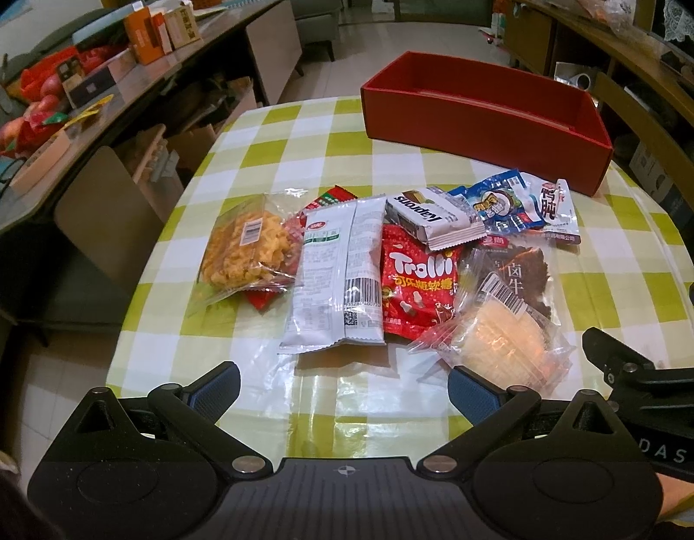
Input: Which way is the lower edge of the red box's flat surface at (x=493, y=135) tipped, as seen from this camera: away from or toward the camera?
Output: Away from the camera.
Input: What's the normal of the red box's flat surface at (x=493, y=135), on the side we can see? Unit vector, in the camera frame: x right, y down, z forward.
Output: [-0.42, 0.76, -0.50]
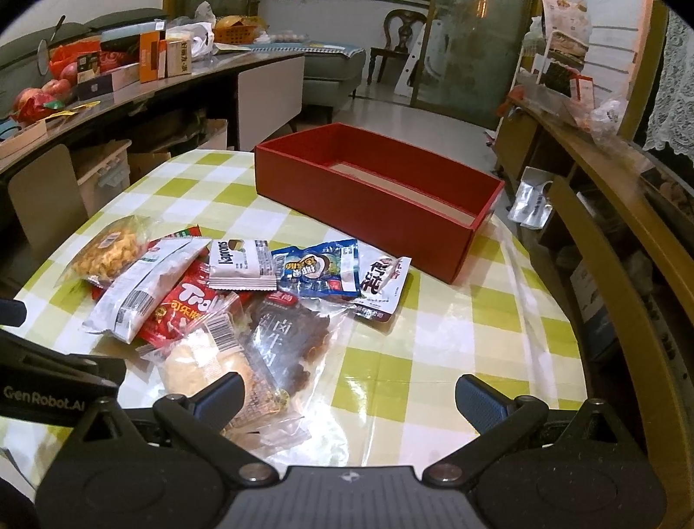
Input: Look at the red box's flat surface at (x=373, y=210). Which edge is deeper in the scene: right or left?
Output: The left edge.
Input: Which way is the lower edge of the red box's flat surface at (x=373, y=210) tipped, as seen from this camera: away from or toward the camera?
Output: Away from the camera.
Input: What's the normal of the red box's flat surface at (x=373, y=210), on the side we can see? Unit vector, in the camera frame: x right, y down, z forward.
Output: [-0.55, 0.47, -0.69]
